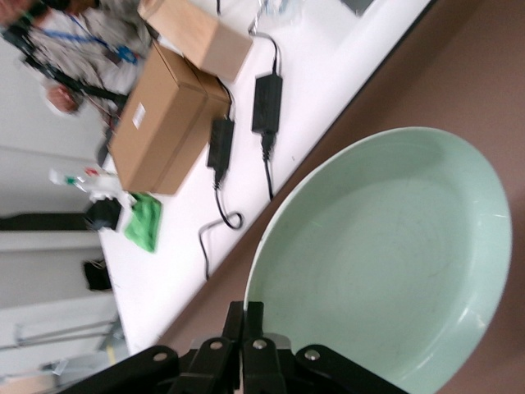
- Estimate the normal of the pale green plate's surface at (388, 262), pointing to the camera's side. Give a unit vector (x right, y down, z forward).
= [0.27, 0.23, -0.94]
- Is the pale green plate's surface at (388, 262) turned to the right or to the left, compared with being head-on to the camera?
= right
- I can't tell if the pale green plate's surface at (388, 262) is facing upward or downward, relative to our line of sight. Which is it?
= down
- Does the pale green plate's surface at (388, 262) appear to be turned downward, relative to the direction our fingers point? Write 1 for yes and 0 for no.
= 1
